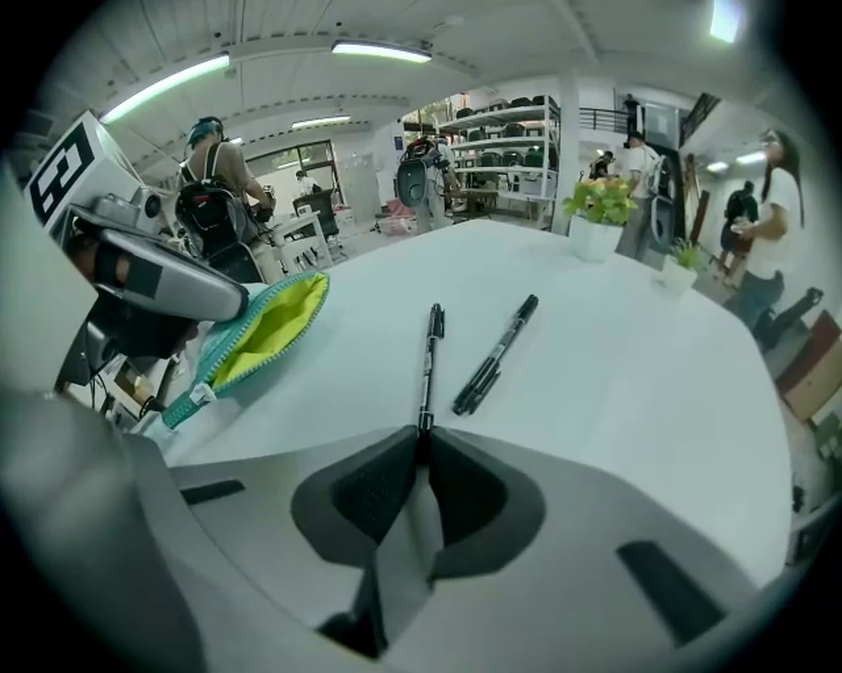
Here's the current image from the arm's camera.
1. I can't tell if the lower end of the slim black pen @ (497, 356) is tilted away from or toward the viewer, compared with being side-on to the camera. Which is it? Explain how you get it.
Ends: lower (458, 414); upper (533, 295)
Axis, upper to lower (right, down, forward): x=-0.63, y=0.59, z=-0.51
Result: Toward.
